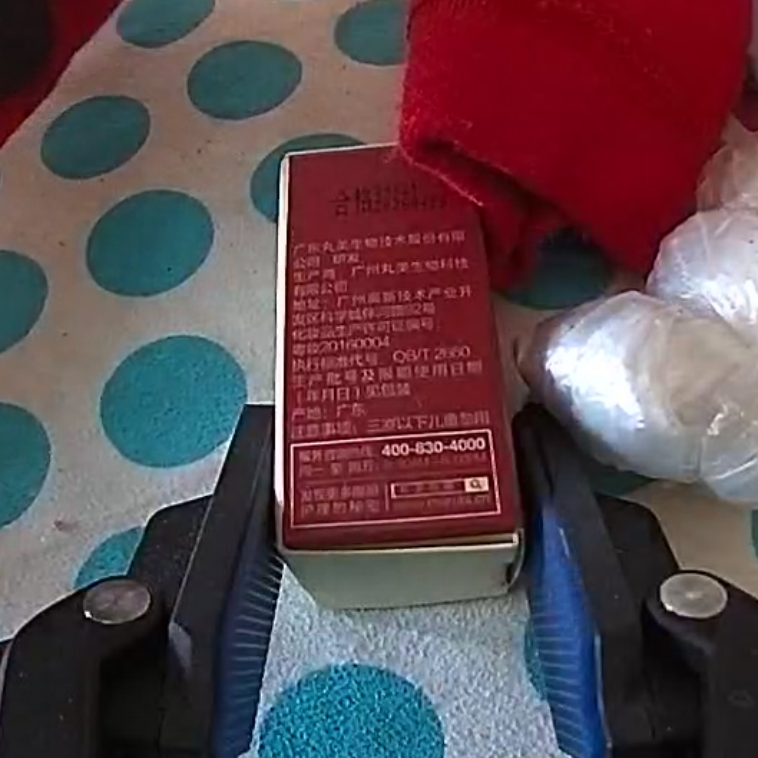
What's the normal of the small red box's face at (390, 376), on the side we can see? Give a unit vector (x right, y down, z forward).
[-0.05, -0.44, -0.90]
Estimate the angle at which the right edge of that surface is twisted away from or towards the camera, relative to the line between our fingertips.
2° towards the camera.
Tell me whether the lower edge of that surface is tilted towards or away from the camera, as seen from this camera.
Towards the camera.
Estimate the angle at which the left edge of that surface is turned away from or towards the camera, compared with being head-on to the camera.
2° away from the camera.
